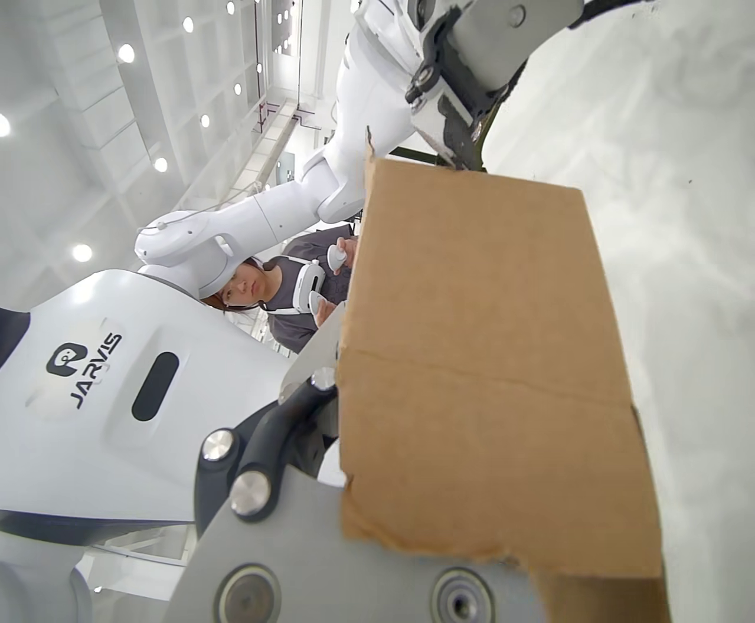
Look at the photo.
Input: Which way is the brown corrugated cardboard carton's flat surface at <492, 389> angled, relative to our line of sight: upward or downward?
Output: Upward
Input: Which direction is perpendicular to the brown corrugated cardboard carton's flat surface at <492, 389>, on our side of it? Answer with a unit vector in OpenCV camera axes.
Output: [0.07, -0.46, -0.89]
